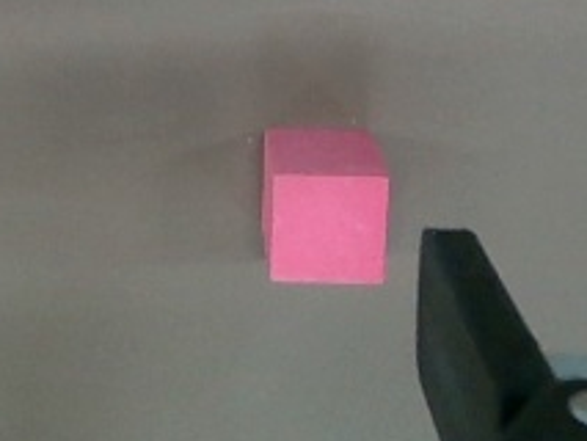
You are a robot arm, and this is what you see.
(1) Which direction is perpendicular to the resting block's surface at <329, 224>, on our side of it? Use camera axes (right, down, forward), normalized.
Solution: (0.06, 0.45, -0.89)
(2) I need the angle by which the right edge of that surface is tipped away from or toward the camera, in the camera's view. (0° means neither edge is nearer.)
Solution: 6° away
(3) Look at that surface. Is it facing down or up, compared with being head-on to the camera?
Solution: down
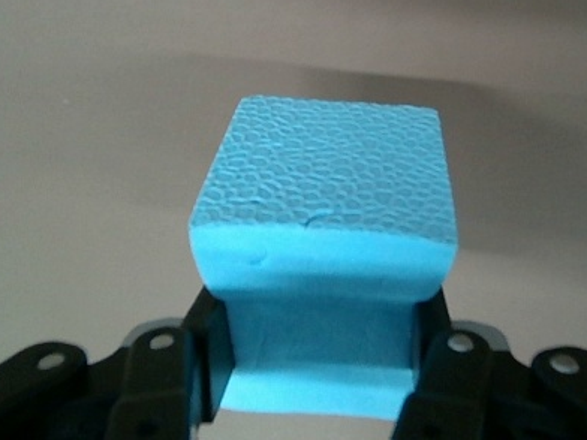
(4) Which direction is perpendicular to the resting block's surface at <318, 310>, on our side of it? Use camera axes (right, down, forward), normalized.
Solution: (-0.13, 0.57, -0.81)
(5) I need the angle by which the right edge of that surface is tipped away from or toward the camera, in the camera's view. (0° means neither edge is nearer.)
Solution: 7° toward
